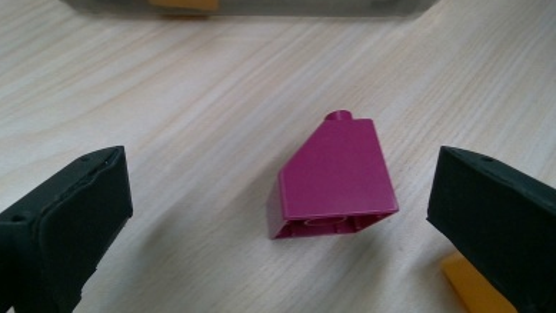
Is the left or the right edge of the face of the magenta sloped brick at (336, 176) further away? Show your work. Normal (right, down, forward): x=0.11, y=-0.45, z=-0.88
Result: right
